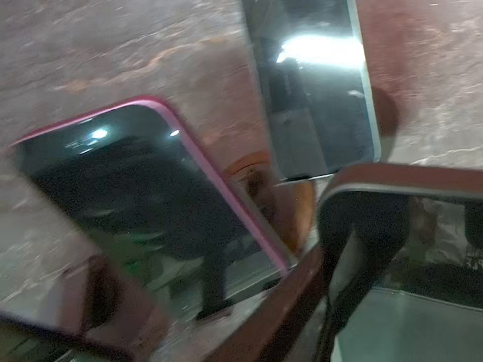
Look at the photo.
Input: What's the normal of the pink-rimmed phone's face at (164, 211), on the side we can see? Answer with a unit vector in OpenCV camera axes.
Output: x=-0.22, y=0.63, z=-0.75
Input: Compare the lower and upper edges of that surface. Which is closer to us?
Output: upper
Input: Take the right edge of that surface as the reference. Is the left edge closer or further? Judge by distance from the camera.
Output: further
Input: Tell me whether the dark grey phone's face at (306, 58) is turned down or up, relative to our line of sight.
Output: down
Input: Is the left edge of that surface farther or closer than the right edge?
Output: farther
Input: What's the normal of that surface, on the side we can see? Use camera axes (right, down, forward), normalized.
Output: x=-0.48, y=0.40, z=-0.78
